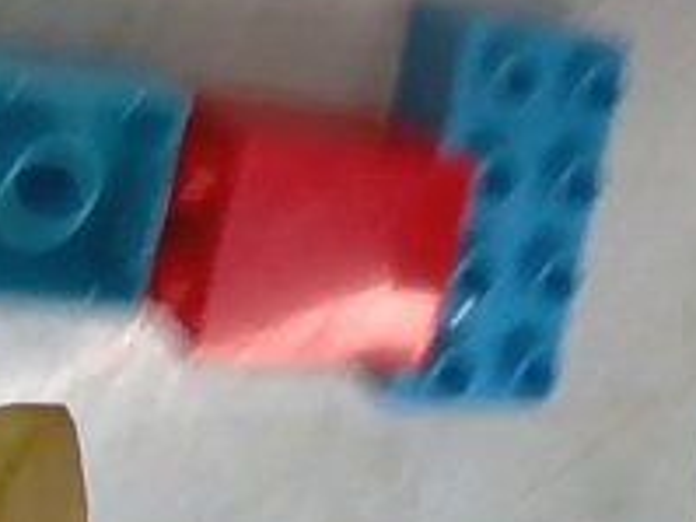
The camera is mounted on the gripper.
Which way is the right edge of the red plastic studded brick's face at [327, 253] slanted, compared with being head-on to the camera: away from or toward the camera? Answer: away
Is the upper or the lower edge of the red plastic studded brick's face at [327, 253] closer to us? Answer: upper
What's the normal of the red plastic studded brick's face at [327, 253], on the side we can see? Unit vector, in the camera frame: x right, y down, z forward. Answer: [0.42, 0.35, -0.83]
